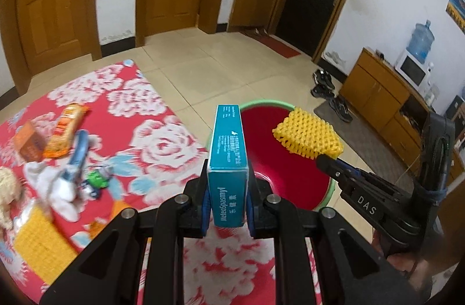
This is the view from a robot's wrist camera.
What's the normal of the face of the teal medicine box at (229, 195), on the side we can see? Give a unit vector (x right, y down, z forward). x=0.02, y=0.54, z=-0.84
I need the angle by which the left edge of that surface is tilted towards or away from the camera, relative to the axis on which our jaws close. 0 deg
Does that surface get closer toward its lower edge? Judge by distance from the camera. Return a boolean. false
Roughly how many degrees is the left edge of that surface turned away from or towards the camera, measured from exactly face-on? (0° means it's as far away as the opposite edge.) 0 deg
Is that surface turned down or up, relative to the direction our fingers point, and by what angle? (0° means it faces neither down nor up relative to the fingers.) 7 deg down
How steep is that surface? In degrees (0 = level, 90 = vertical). 66 deg
